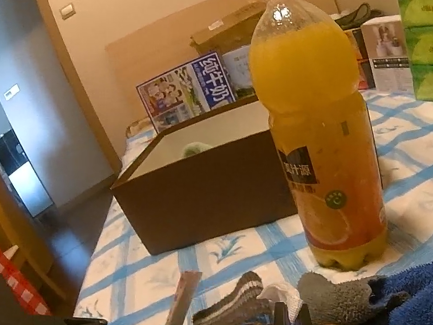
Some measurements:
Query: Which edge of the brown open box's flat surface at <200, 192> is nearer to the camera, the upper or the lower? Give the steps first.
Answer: Normal (right, down, forward): [-0.16, 0.39, -0.91]
Result: upper
